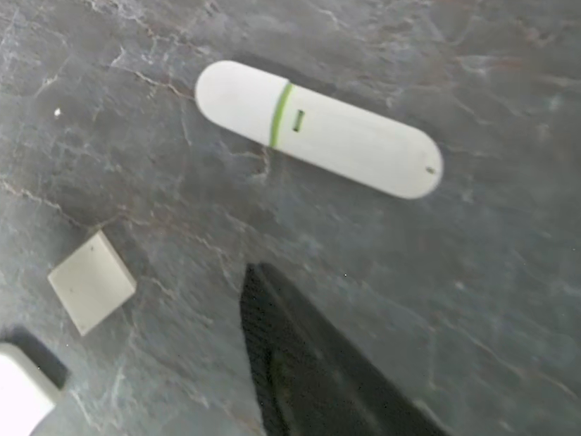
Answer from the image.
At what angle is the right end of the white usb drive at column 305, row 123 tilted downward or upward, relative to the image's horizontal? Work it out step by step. Ends: right column 441, row 179; left column 197, row 80
Result: Down by 22°.
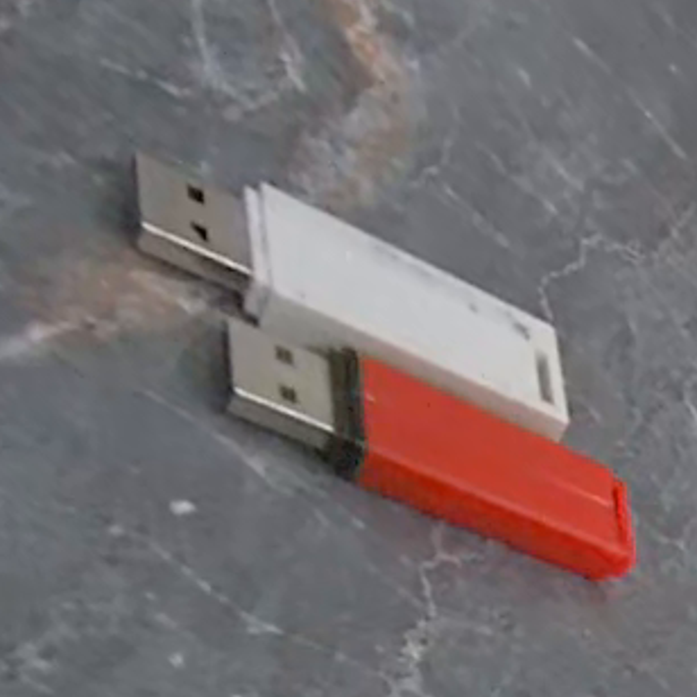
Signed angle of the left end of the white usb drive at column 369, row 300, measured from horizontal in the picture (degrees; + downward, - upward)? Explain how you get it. Ends: left column 133, row 197; right column 573, row 389
Result: -24
